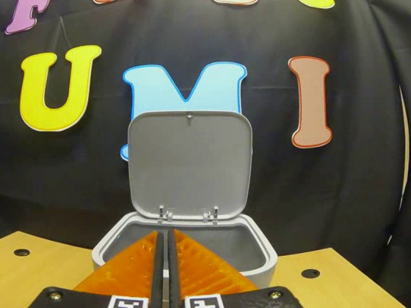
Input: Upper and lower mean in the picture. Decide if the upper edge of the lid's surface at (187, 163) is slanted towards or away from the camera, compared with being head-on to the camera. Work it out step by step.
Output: Normal (right, down, forward): x=0.08, y=0.25, z=-0.96
Result: towards the camera
